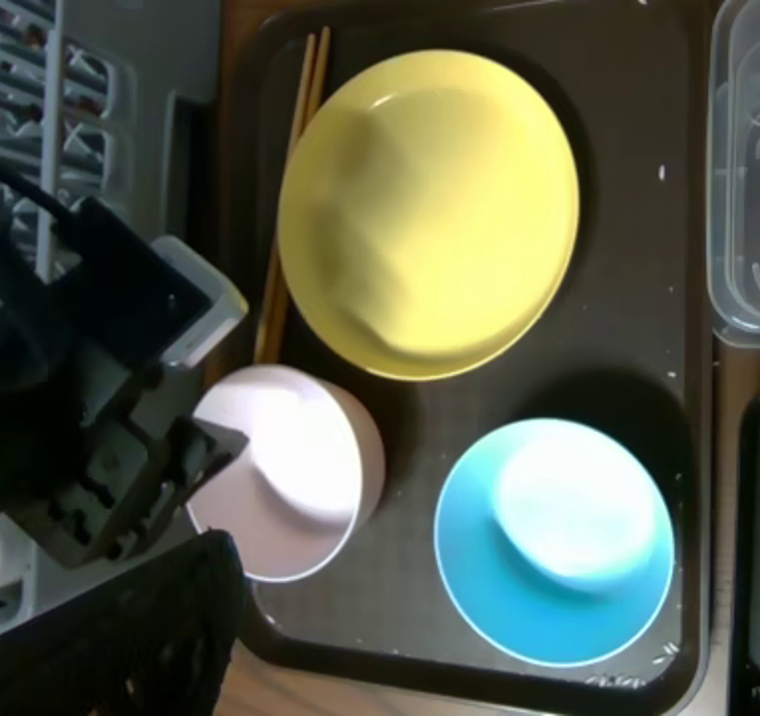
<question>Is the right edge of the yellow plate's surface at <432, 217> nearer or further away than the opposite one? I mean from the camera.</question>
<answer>nearer</answer>
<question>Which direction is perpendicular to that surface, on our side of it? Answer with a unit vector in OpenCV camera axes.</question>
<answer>[-0.52, -0.01, -0.85]</answer>
